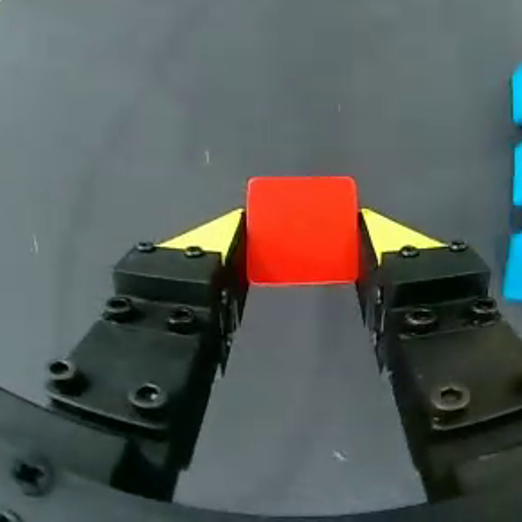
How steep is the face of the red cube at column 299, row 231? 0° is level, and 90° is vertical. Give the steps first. Normal (right, down, forward): [-0.09, -0.06, -0.99]
Up: [-0.06, -0.04, -1.00]
Result: 2°
